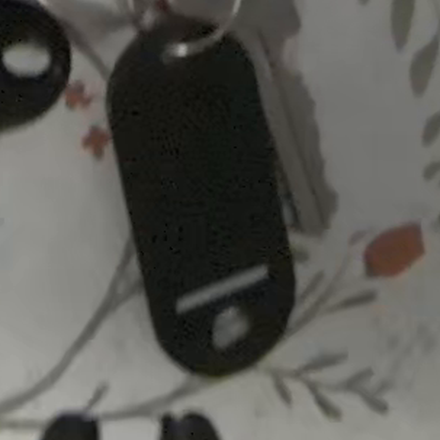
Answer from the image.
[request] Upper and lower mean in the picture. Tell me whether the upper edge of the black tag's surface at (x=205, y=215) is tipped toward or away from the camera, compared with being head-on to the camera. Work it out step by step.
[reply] Normal (right, down, forward): x=0.32, y=0.29, z=-0.90
Result: toward
